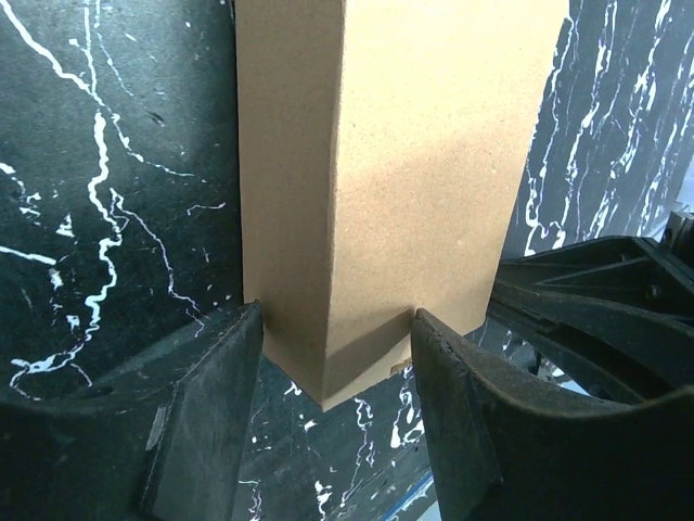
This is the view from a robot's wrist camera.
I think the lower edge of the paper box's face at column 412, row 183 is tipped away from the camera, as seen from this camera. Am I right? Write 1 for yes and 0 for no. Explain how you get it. Normal (right, down, forward): [0.64, 0.37, -0.67]
Result: 1
